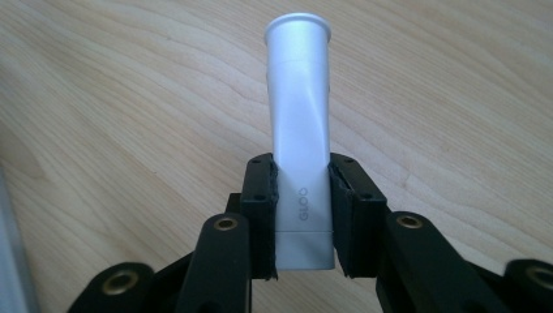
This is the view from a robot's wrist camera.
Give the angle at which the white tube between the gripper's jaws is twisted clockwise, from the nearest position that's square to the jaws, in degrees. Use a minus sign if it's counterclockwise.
-3
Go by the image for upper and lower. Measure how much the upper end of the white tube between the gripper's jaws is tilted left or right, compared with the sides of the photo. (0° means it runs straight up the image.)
3 degrees left
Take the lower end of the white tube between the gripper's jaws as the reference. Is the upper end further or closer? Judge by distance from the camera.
Further
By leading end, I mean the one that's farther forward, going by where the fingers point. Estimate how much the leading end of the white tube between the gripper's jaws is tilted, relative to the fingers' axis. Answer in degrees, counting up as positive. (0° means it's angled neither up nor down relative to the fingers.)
64
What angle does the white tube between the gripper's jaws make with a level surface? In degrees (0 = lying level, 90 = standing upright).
12 degrees
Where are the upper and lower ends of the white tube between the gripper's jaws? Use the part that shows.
(294, 13) and (307, 269)
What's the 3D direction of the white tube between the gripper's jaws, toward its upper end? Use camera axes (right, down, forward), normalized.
[-0.04, -0.99, 0.14]
